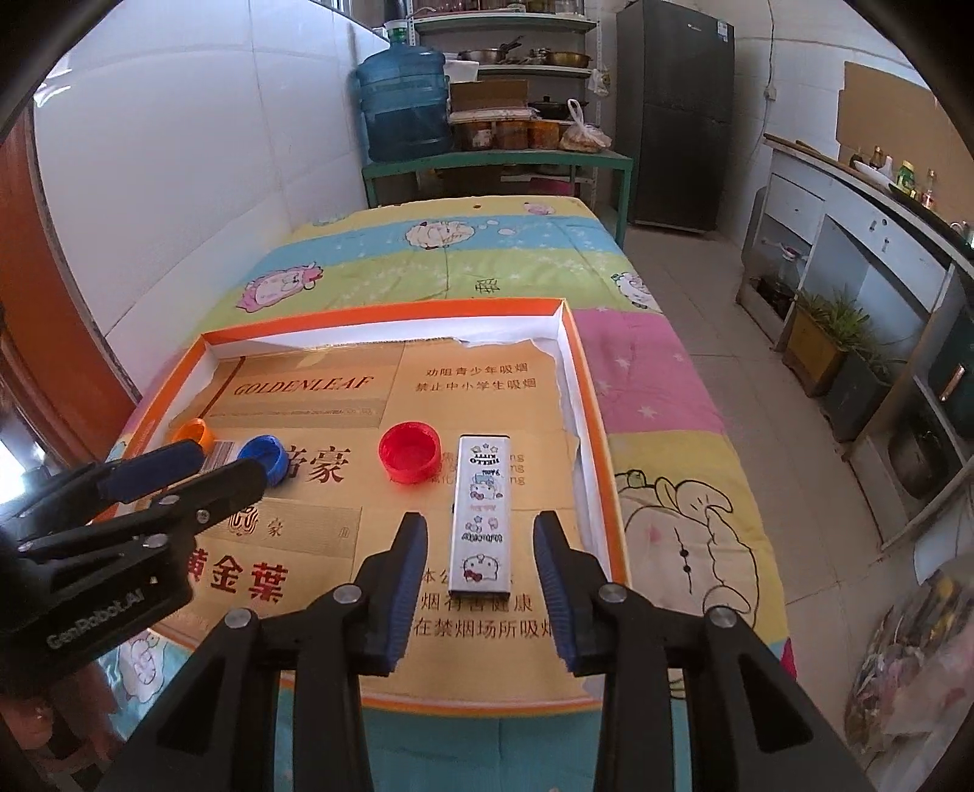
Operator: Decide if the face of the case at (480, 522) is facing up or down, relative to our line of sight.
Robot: up
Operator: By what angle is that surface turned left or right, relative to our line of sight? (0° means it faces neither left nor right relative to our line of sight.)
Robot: 3 degrees left
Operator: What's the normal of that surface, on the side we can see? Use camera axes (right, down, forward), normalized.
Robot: [-0.03, -0.68, -0.73]
